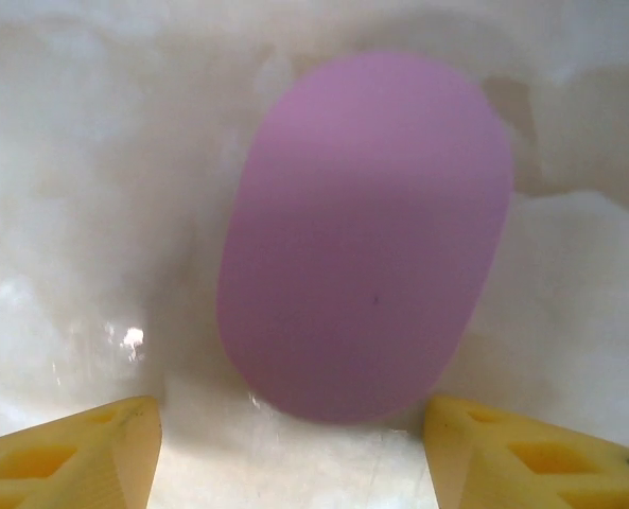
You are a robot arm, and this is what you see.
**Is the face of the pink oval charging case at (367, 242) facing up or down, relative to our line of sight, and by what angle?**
10 degrees down

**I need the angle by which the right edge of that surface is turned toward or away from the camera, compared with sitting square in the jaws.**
6 degrees toward

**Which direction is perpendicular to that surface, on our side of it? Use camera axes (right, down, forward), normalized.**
(-0.04, 0.20, -0.98)

